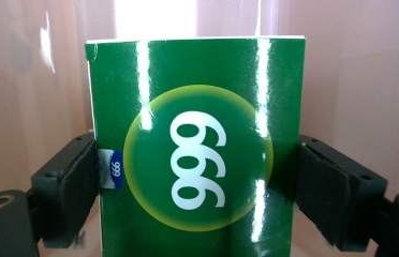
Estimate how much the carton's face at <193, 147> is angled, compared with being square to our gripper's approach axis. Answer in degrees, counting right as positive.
-2
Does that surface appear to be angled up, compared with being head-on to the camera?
No.
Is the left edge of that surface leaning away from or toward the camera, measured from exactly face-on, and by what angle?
Toward the camera by 4 deg.
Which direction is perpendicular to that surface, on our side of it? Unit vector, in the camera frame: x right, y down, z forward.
(0.09, 0.18, -0.98)
